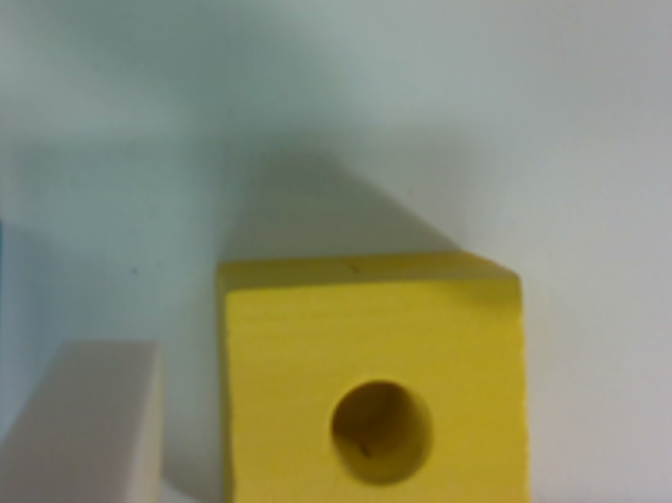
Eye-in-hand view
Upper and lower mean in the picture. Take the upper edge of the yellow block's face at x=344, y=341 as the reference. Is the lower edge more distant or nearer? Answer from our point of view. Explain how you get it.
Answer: Normal (right, down, forward): [0.16, 0.15, -0.98]
Result: more distant
